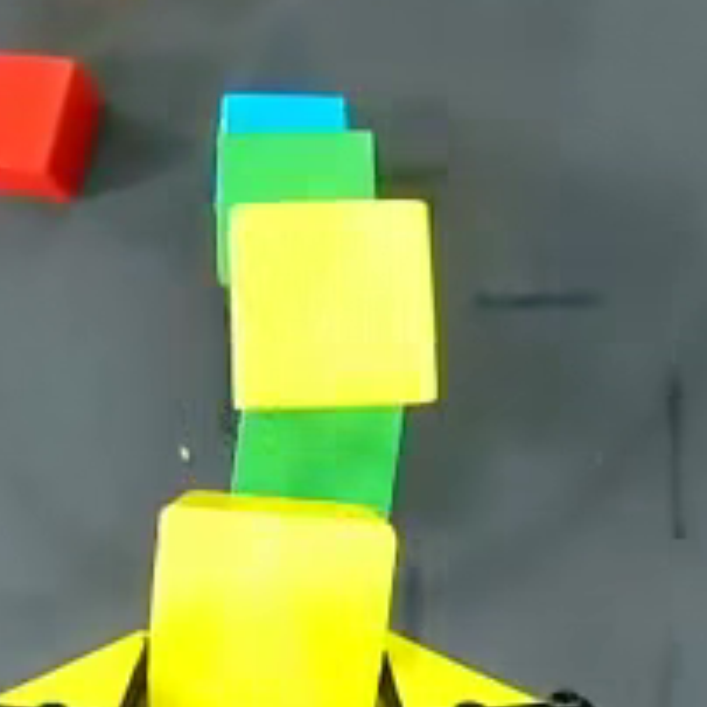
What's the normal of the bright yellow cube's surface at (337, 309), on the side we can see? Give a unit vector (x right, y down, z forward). x=0.08, y=-0.04, z=-1.00
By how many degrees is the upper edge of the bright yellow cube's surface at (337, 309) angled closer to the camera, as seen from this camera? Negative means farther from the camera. -6
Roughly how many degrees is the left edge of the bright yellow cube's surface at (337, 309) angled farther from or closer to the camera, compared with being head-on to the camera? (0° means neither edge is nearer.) Closer by 3°
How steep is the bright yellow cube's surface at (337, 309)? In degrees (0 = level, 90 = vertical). 1°
